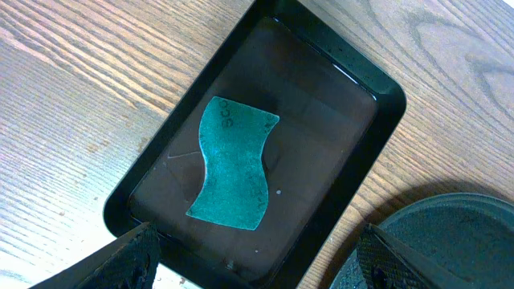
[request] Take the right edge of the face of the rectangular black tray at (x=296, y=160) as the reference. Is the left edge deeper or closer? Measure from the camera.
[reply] closer
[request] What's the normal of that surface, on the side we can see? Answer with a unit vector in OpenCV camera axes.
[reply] [0.17, -0.02, -0.99]
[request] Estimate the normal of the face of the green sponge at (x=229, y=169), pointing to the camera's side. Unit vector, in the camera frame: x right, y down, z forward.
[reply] [0.16, 0.01, -0.99]
